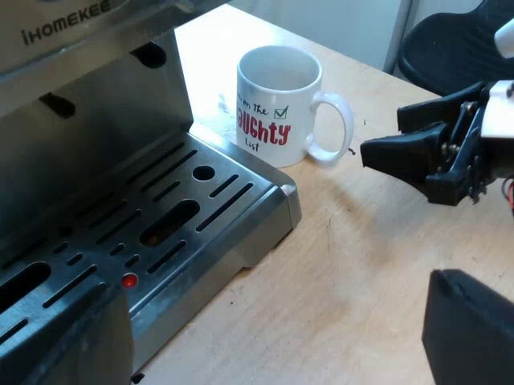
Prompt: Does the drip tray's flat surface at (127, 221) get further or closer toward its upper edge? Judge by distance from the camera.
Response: Further.

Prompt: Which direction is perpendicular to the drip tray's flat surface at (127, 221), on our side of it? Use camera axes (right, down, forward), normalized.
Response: x=0.04, y=-0.69, z=-0.72

